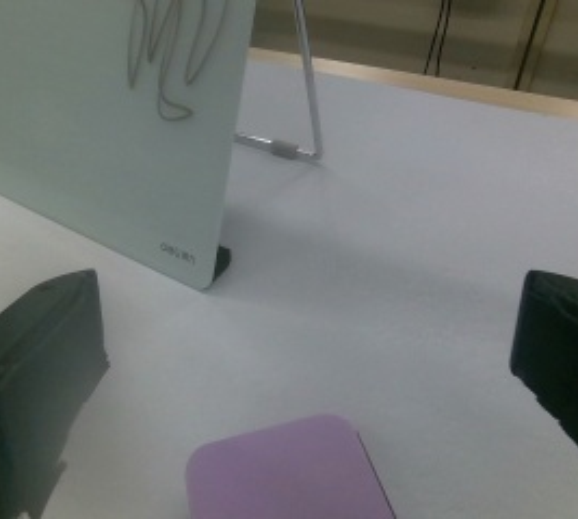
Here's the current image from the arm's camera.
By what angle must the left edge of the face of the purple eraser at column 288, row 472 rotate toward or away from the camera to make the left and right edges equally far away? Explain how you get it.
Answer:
Normal (right, down, forward): [0.02, -0.74, -0.67]
Result: Turn it away from the camera by 1°.
